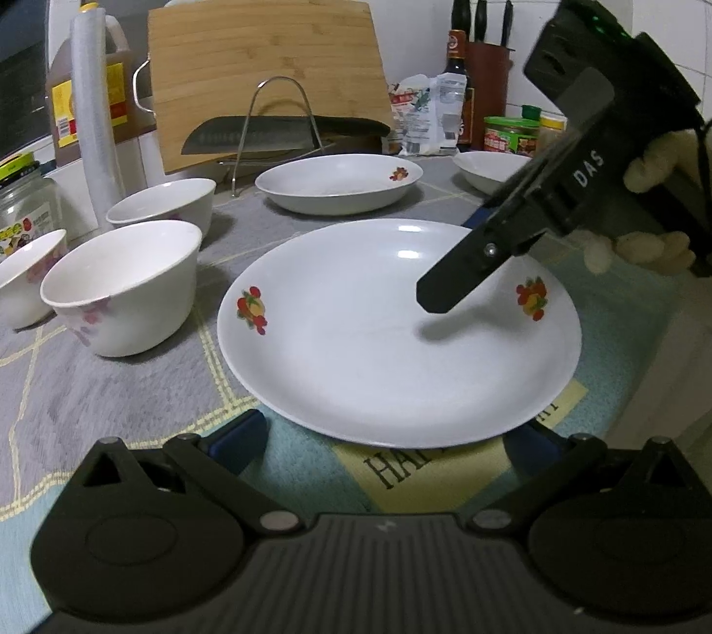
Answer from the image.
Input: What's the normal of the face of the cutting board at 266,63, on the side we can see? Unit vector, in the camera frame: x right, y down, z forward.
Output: (0.52, 0.20, -0.83)
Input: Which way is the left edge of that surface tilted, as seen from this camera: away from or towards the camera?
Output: towards the camera
